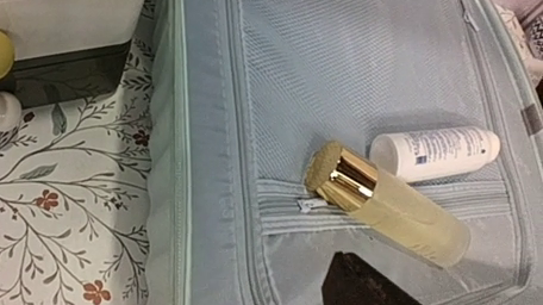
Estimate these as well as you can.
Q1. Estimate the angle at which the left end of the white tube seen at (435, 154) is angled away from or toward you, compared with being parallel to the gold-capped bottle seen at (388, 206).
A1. Toward by 4°.

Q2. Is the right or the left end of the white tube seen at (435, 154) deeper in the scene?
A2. Right.

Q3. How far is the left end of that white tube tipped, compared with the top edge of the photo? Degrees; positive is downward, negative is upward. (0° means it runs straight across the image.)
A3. 4

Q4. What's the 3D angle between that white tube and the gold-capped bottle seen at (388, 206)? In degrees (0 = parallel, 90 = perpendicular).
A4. 30°.

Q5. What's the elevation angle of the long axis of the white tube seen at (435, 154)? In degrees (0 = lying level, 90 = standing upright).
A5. 9°.

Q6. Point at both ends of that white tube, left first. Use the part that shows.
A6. (369, 158) and (500, 148)

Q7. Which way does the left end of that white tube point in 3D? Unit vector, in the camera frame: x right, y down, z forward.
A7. [-0.94, 0.00, -0.34]

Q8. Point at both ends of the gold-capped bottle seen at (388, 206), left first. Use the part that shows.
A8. (312, 157) and (464, 255)

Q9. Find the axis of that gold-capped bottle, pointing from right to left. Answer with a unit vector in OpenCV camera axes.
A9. [-0.80, -0.50, -0.33]

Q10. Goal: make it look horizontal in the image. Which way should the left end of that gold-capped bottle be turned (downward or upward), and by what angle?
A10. Turn it down by 33°.

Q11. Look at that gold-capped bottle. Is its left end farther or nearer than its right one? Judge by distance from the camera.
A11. Nearer.

